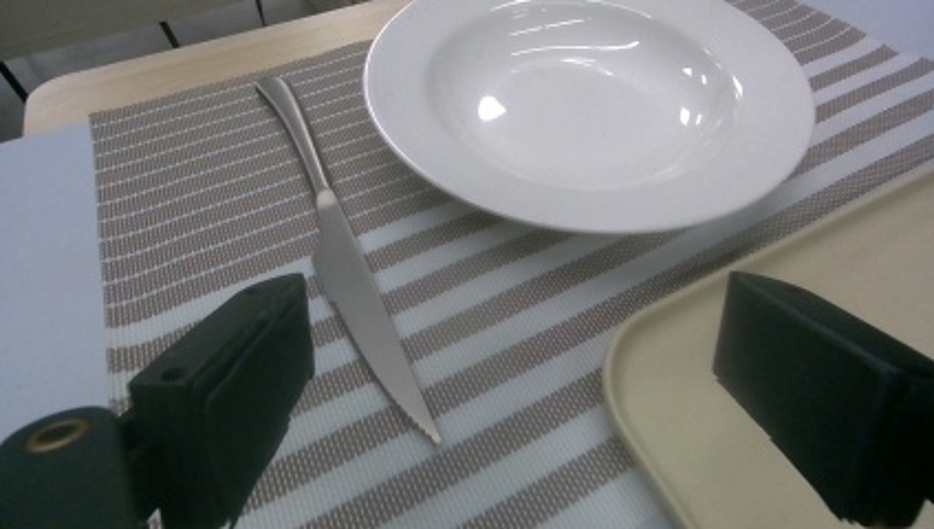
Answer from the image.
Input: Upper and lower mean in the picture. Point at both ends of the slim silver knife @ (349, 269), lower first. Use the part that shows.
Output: (418, 452) and (276, 75)
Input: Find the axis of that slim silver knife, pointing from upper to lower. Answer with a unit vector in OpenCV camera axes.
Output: x=0.41, y=0.75, z=-0.52
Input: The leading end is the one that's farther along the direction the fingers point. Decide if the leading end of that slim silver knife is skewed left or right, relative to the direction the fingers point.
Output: Left.
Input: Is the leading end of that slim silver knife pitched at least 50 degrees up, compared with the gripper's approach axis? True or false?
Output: False.
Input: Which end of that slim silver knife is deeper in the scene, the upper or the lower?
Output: The upper end.
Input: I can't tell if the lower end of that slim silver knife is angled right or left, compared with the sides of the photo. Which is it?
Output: Right.
